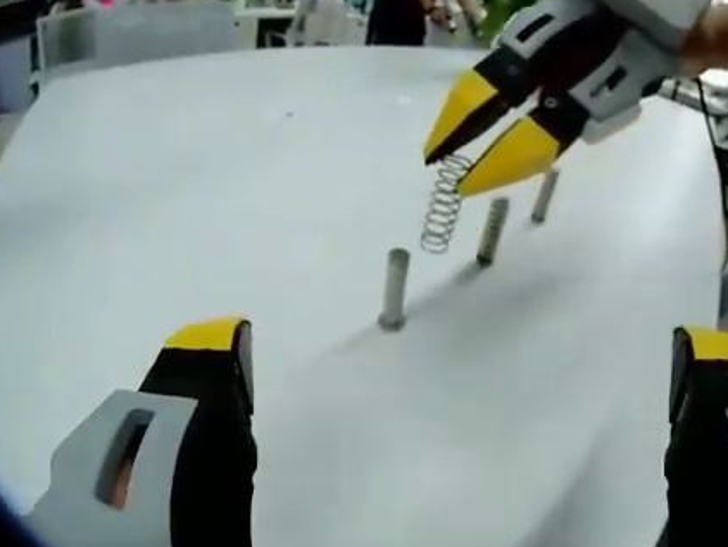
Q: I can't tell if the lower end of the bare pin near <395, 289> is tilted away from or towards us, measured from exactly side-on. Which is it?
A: Away.
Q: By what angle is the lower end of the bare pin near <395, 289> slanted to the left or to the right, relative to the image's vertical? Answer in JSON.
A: {"direction": "left", "degrees": 7}
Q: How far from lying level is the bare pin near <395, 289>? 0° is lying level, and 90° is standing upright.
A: 89°.
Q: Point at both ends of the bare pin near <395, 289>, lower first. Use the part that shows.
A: <390, 329> and <400, 248>
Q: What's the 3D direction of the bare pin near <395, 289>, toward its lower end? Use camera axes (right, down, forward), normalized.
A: [-0.05, 0.73, 0.68]
